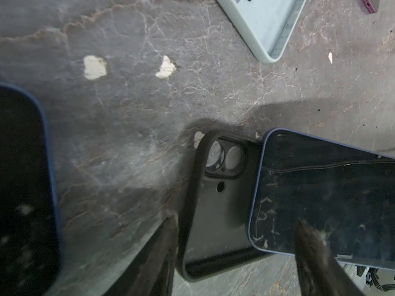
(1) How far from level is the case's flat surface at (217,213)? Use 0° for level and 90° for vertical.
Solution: 5 degrees
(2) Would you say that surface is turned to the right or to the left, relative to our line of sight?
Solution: to the right
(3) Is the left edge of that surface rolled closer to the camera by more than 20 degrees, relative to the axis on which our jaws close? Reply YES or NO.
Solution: YES
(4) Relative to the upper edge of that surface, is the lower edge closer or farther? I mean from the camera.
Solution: farther
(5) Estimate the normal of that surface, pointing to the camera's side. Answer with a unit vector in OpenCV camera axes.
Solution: (0.55, 0.12, -0.83)
